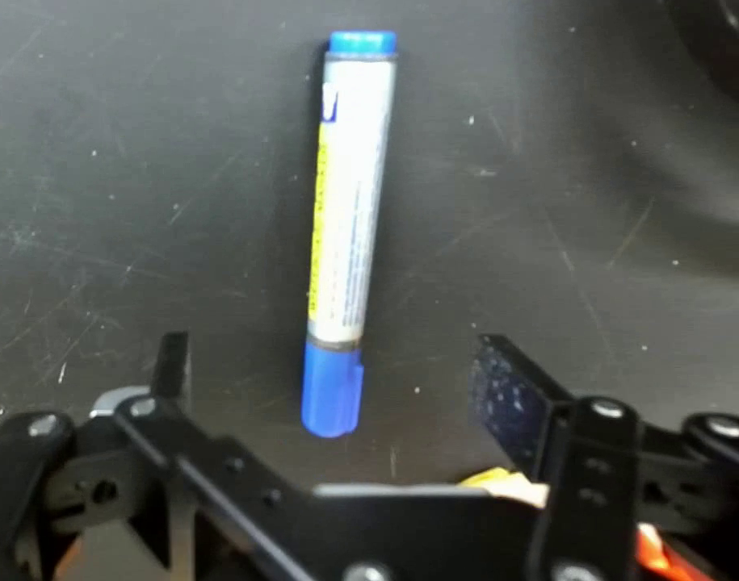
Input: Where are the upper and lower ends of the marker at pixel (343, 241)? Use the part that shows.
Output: (362, 31) and (326, 437)
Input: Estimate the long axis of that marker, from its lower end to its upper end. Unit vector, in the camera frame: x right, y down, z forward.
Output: (0.10, -0.89, -0.44)
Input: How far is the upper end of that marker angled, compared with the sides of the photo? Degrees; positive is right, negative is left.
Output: 5
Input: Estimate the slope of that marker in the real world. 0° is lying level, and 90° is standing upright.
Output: 2 degrees
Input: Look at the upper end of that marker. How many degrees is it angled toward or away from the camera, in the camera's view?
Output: 25 degrees toward the camera
